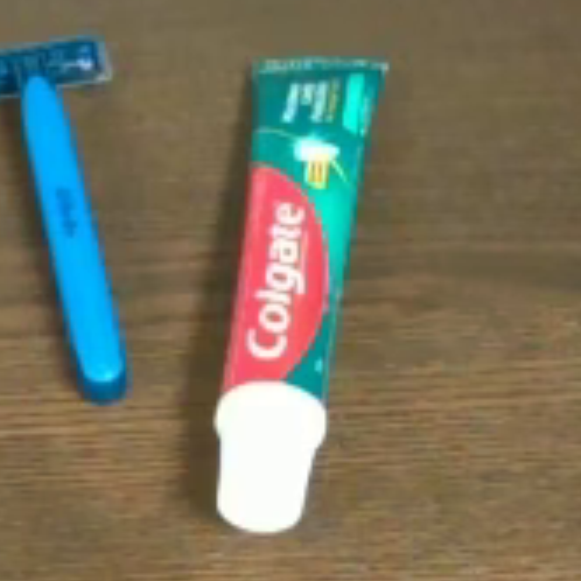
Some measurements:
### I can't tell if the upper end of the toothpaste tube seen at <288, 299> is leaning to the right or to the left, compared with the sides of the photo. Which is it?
Right.

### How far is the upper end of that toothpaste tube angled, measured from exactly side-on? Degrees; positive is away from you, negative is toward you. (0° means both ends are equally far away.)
46

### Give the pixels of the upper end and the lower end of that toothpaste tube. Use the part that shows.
<324, 56> and <253, 531>

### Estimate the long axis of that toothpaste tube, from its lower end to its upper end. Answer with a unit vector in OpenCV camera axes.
(0.10, -0.71, 0.70)

